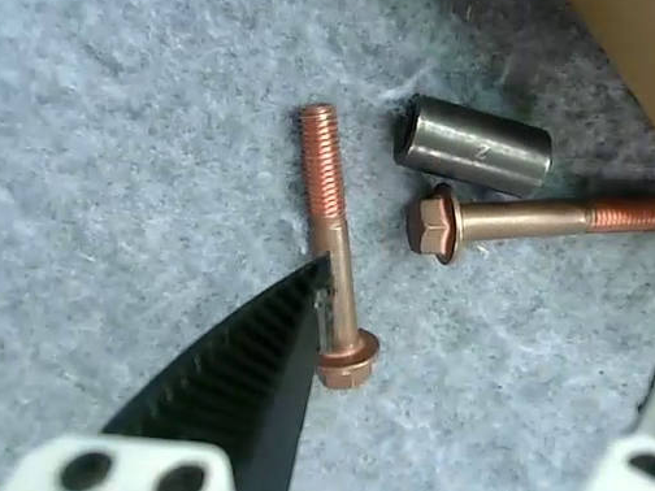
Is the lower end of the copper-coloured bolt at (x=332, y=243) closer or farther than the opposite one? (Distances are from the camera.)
Farther.
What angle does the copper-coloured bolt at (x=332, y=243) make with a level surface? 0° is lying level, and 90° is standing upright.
1 deg.
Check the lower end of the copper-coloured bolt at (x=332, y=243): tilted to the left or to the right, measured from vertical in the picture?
Right.
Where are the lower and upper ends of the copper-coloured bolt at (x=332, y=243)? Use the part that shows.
(x=354, y=387) and (x=312, y=104)
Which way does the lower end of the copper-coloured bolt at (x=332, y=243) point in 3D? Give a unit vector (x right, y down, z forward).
[0.14, 0.90, 0.42]
